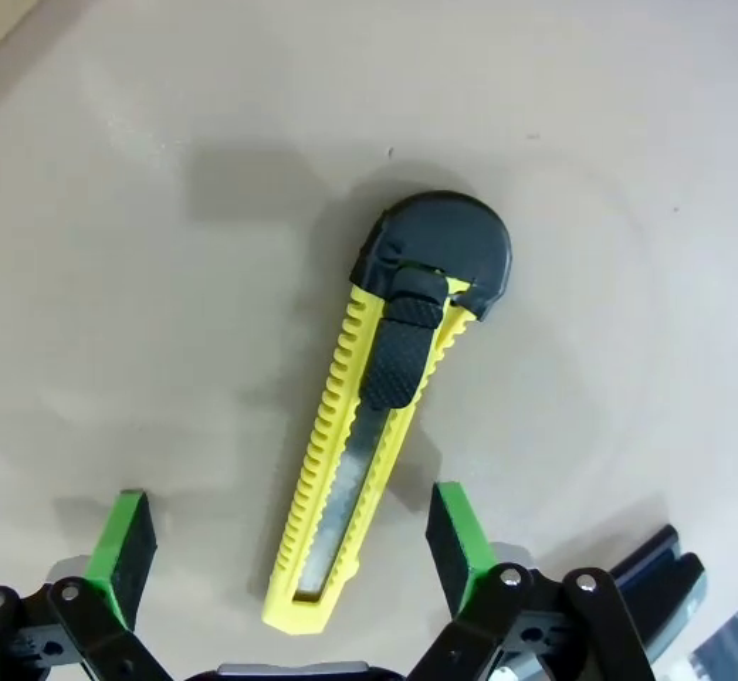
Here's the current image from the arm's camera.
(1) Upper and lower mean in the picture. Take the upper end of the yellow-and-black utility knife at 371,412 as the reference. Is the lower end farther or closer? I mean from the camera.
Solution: Farther.
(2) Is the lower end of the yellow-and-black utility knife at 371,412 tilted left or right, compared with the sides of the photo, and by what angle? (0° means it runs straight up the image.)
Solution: 20 degrees left.
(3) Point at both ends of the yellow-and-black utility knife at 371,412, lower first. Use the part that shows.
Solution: 282,630 and 447,188
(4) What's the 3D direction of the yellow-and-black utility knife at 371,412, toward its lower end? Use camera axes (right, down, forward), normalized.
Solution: x=-0.30, y=0.90, z=0.32
